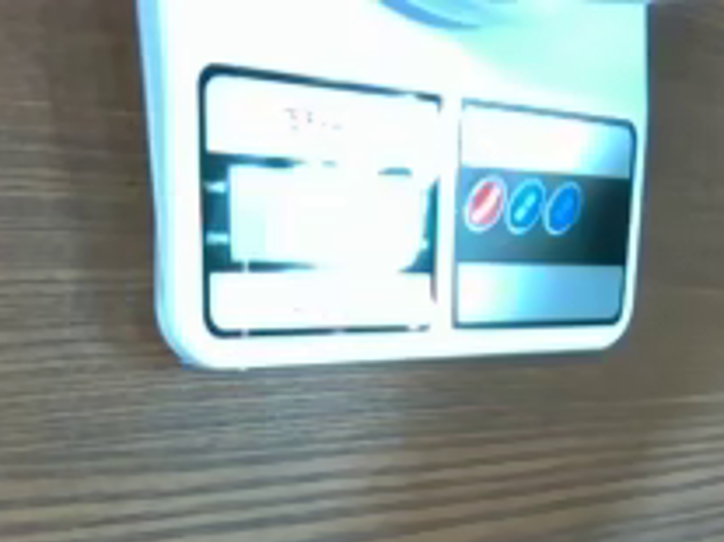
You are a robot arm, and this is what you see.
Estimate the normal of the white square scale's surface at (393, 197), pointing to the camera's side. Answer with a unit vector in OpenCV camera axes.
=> (0.61, 0.01, -0.79)
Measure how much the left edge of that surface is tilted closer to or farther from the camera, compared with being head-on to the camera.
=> closer to the camera by 39 degrees
